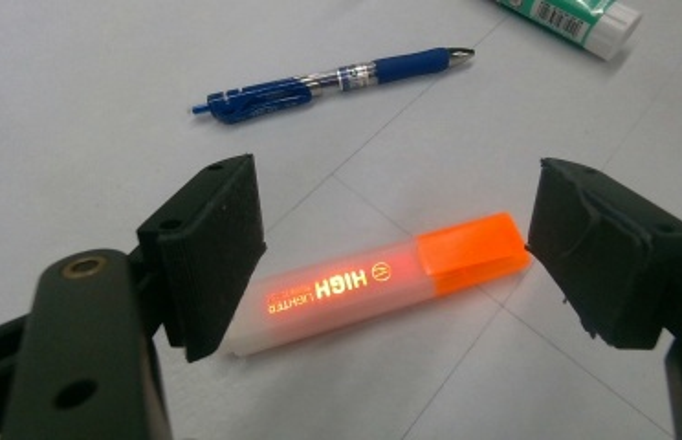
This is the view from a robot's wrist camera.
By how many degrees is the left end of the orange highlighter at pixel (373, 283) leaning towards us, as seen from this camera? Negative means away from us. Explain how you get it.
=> Ends: left (219, 329); right (522, 239)
Axis, right to left (right, down, forward): [-0.96, 0.27, -0.01]
Result: 3
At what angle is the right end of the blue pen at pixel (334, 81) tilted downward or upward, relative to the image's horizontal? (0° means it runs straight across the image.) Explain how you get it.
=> Ends: right (473, 51); left (193, 113)
Result: upward by 13°
